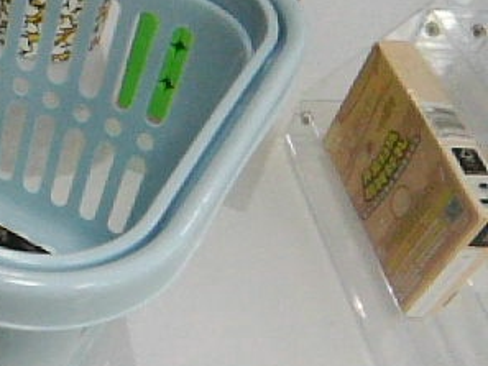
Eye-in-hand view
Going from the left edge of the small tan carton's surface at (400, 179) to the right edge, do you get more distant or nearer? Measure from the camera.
nearer

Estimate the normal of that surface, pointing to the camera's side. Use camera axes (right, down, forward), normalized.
[-0.91, -0.06, -0.42]

